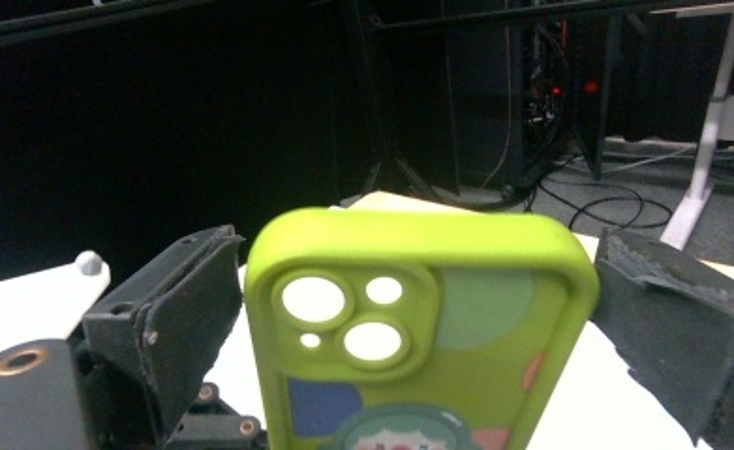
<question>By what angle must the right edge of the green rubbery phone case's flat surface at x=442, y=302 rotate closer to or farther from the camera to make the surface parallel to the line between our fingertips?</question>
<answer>turn it 2 degrees closer to the camera</answer>
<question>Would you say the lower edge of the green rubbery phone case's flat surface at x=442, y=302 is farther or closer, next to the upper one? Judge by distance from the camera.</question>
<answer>farther</answer>
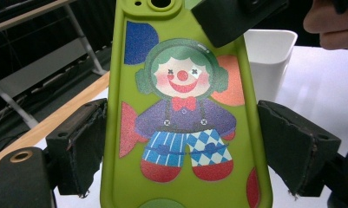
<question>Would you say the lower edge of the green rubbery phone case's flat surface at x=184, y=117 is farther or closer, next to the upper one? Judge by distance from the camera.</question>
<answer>closer</answer>
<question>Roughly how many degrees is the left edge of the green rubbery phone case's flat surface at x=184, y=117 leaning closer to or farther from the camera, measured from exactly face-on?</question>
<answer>6 degrees closer to the camera</answer>
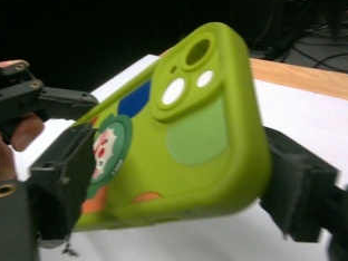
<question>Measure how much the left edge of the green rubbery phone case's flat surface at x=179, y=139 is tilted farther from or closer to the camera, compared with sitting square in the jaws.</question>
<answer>49 degrees farther from the camera</answer>
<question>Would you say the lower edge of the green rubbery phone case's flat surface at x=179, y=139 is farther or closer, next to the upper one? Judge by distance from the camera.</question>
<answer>closer</answer>
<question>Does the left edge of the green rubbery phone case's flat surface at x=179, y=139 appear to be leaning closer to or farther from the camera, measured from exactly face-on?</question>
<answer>farther from the camera</answer>
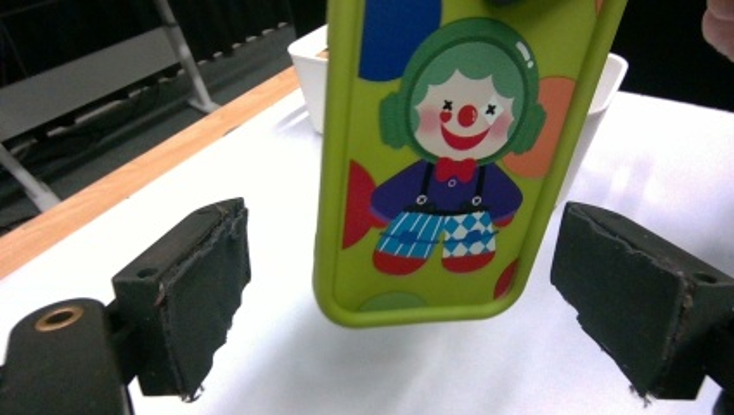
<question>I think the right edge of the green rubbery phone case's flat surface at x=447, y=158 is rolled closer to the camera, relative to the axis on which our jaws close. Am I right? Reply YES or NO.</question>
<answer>NO</answer>
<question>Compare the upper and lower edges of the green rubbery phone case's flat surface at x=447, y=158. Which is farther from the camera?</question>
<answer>the lower edge</answer>
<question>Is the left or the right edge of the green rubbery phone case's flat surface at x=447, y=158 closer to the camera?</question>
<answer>the left edge</answer>
